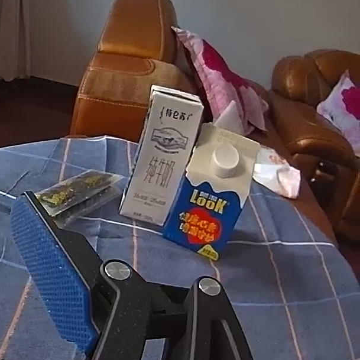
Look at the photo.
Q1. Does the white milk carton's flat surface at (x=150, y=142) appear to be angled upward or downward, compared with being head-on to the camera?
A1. downward

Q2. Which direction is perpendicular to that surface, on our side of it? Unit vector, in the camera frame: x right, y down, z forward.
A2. [0.08, 0.42, -0.90]

